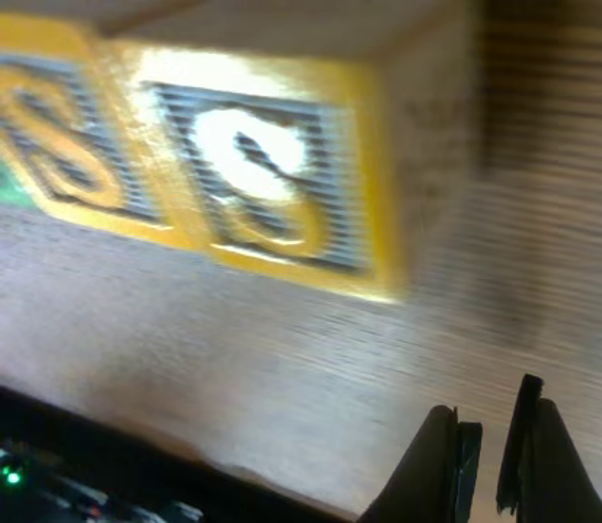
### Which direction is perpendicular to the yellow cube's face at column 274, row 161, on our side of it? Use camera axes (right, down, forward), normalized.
x=-0.51, y=0.63, z=-0.58

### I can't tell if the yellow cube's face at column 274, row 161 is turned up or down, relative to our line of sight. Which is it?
down

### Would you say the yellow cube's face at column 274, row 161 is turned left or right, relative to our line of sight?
left

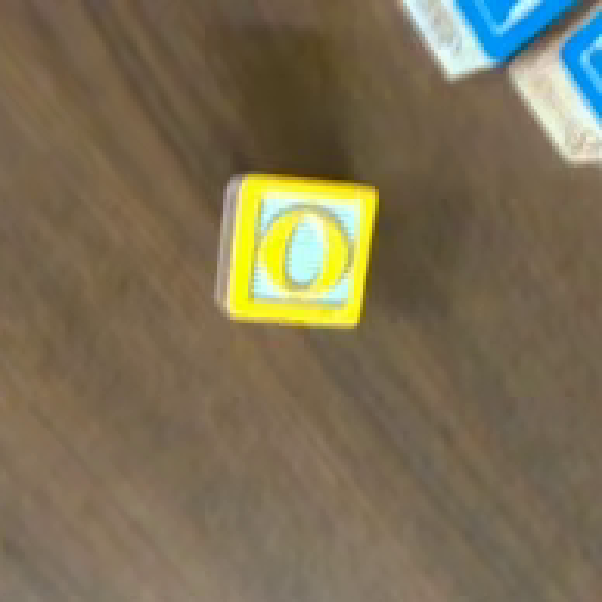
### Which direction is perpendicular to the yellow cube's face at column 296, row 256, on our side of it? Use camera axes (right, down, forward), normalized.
x=0.17, y=0.13, z=-0.98

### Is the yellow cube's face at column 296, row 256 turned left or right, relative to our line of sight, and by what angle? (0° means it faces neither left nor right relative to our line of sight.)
10° right

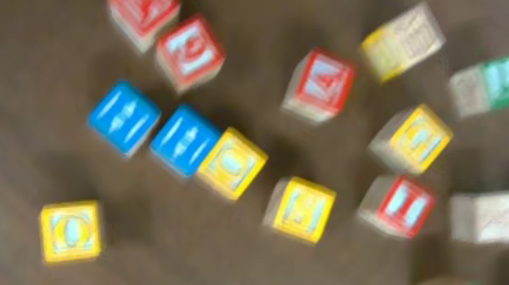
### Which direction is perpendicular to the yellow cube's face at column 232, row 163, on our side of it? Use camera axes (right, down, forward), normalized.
x=0.20, y=-0.09, z=-0.98

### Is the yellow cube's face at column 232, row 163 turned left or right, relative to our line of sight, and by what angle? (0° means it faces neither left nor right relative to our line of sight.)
9° right

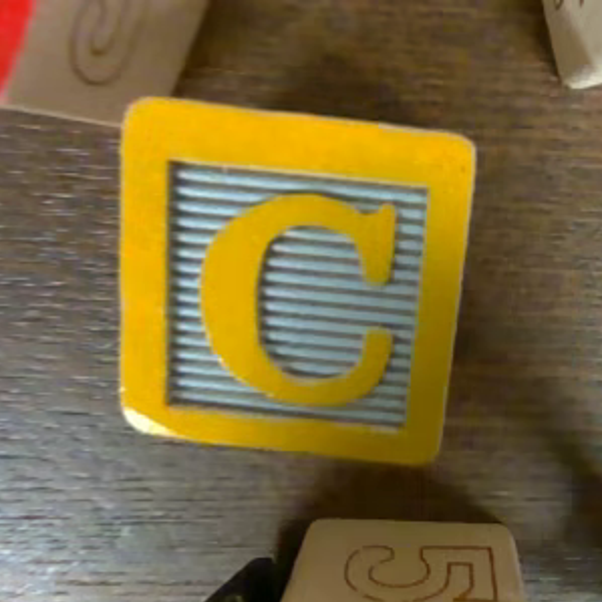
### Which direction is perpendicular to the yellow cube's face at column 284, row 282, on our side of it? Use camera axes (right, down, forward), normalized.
x=-0.20, y=0.17, z=-0.97

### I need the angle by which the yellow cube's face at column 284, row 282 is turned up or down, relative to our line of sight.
8° down

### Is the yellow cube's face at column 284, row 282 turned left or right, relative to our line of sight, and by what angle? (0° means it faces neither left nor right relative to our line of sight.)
13° left

